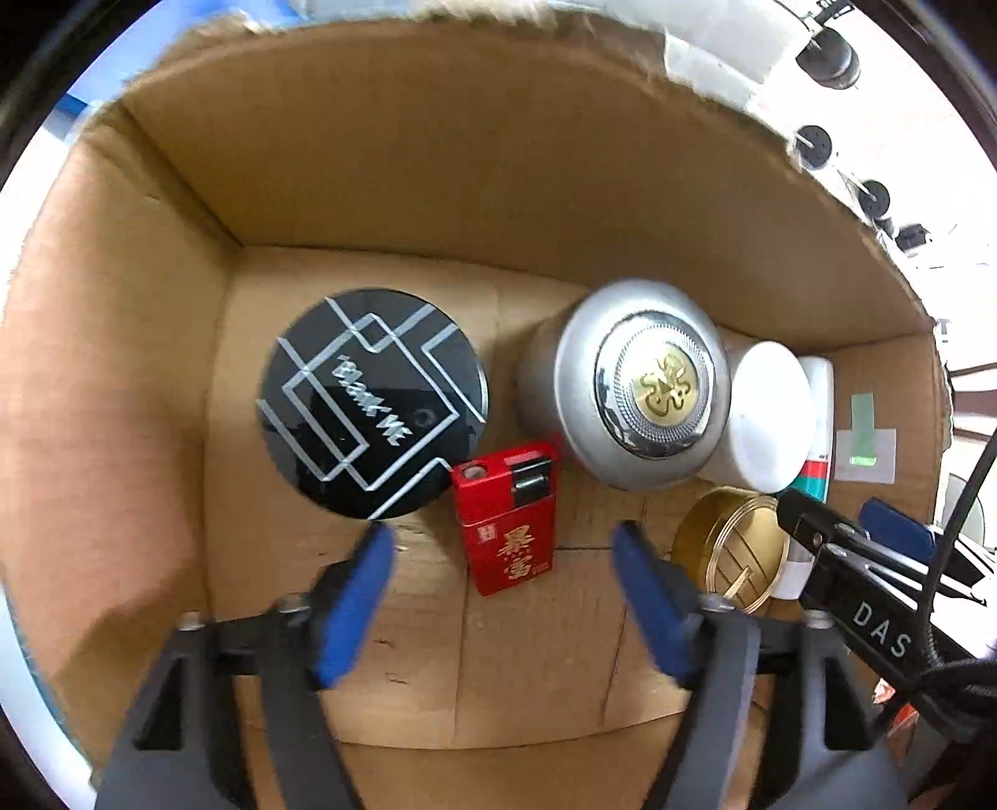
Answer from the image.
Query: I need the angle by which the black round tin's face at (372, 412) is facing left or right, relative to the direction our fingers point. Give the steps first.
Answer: Normal (right, down, forward): [0.21, -0.04, -0.98]
Fingers: [0.00, -0.22, 0.98]
Result: 12° right
